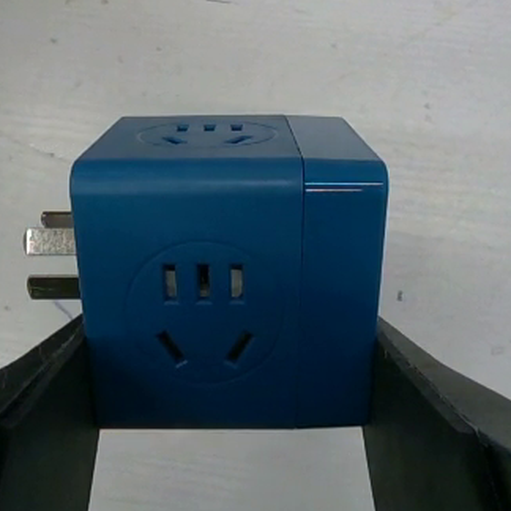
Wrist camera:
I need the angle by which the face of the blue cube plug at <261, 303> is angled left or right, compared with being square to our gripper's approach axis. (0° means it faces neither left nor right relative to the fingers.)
Left by 1 degree.
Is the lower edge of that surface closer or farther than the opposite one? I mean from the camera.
Farther.
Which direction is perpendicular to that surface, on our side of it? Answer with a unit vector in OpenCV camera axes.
[0.01, 0.36, -0.93]
